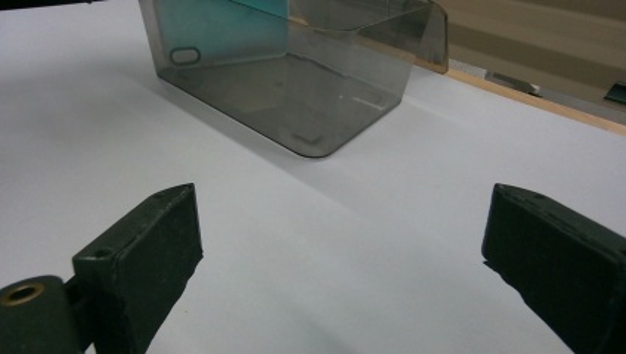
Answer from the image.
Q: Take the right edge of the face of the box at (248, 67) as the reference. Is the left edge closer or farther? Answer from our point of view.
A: farther
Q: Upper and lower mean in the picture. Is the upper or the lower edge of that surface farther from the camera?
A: lower
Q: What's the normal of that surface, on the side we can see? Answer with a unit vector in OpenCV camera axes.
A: x=-0.60, y=0.49, z=-0.63
